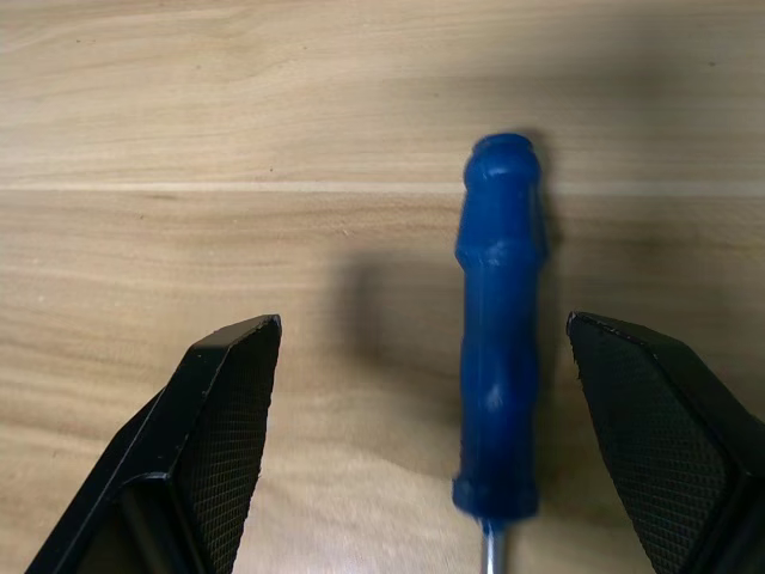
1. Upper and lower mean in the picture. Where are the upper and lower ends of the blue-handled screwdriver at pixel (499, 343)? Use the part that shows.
(502, 133) and (493, 571)
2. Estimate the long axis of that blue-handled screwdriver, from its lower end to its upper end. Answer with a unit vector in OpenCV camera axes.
x=0.07, y=-0.98, z=0.19
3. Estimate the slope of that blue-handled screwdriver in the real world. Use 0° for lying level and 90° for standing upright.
4 degrees.
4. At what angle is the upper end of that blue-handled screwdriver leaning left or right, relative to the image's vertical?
1 degree right.
